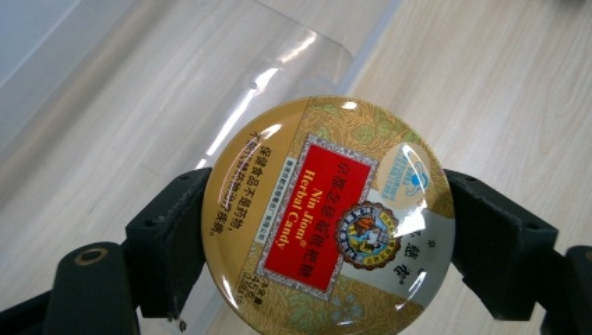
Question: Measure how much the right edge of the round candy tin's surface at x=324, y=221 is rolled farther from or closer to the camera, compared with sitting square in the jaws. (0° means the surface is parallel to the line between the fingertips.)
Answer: 0°

